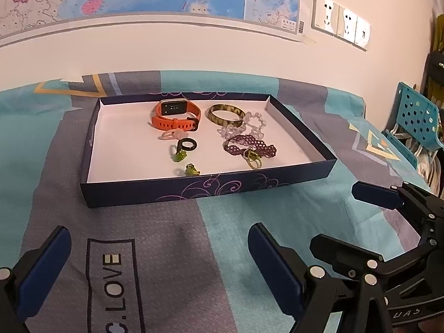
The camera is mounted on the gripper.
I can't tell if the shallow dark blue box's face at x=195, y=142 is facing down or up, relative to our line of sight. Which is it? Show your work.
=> Normal (right, down, forward): x=0.20, y=-0.74, z=-0.64
Result: Up.
